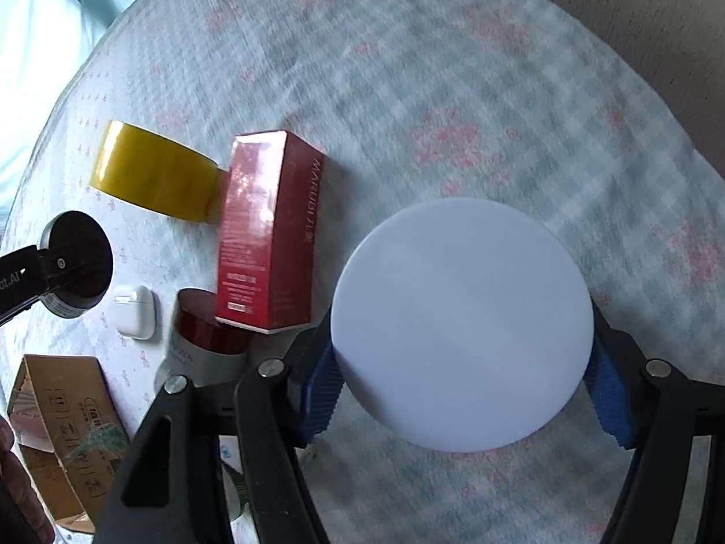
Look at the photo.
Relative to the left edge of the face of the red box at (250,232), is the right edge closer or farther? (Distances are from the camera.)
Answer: closer
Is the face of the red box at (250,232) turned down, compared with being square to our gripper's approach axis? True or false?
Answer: false
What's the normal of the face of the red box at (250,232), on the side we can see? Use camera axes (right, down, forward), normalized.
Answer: x=-0.39, y=-0.01, z=-0.92
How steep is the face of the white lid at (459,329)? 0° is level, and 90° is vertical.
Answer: 2 deg
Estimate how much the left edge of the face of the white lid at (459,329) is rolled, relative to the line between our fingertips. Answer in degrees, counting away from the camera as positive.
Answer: 2
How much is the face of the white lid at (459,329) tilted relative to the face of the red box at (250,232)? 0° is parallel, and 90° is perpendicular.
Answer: 6 deg
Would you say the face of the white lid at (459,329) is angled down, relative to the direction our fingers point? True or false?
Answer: false
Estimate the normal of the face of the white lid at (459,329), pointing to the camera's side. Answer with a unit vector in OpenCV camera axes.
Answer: x=-0.31, y=-0.07, z=-0.95
